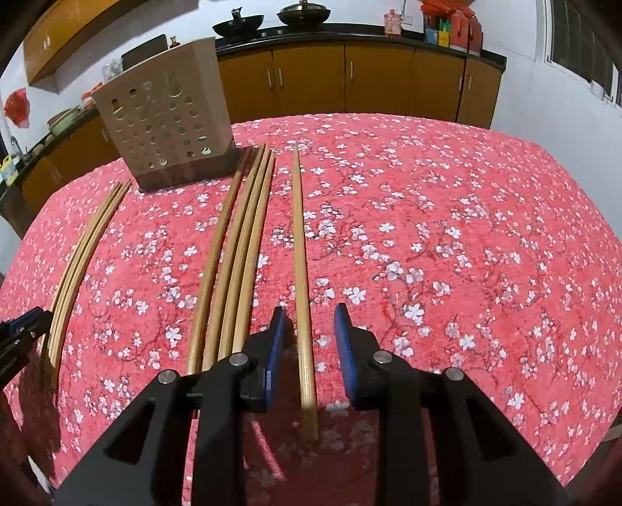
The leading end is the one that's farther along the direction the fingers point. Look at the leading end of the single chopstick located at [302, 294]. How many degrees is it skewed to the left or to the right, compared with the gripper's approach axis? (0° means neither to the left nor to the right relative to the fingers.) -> 5 degrees to the left
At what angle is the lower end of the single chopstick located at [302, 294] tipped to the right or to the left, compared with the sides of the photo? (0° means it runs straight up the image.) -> 3 degrees to the right
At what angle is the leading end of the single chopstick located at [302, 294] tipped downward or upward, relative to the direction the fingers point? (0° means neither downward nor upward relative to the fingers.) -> 36 degrees upward
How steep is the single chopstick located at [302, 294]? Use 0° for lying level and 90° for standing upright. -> 0 degrees
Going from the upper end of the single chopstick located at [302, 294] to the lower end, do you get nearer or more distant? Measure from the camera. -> nearer
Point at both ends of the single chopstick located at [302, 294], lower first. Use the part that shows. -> [311, 441] and [295, 144]
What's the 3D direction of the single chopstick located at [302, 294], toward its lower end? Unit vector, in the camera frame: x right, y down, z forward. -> x=0.07, y=0.78, z=-0.63
